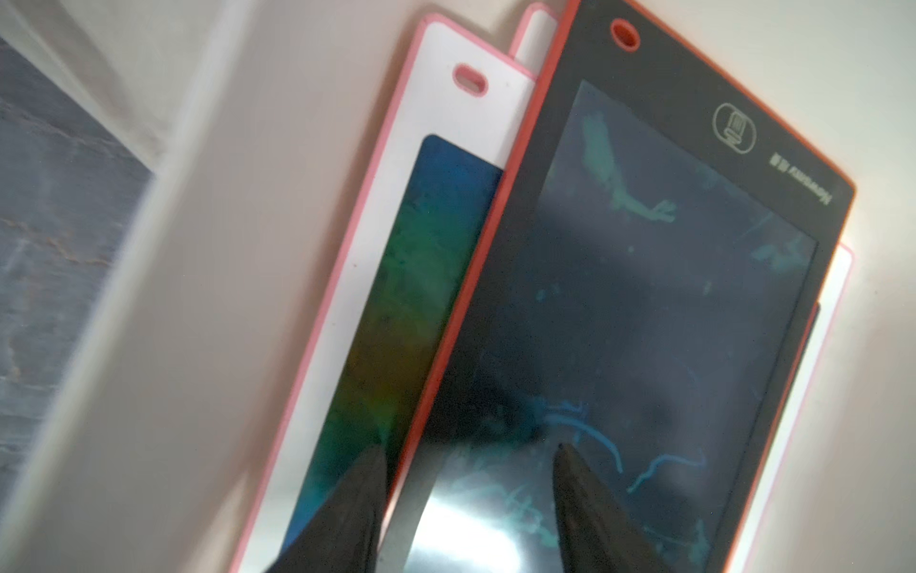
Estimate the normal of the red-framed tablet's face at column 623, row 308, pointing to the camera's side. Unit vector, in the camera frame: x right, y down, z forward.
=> x=0.21, y=0.08, z=-0.97
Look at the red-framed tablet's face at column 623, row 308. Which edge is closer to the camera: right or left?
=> The left edge.
